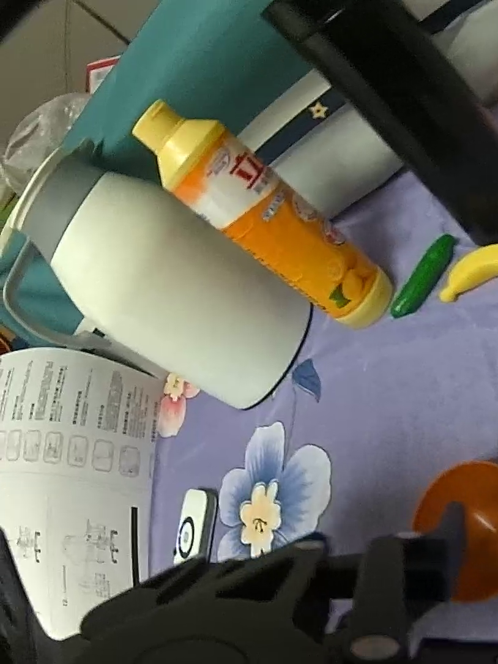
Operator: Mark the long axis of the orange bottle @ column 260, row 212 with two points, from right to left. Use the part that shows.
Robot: column 381, row 315 and column 144, row 112
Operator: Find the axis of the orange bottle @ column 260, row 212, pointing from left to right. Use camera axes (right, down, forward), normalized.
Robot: [0.79, 0.51, 0.33]
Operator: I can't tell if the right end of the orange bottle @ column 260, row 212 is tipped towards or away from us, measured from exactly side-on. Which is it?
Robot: Away.
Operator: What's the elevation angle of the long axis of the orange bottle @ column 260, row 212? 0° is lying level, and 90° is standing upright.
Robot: 87°.
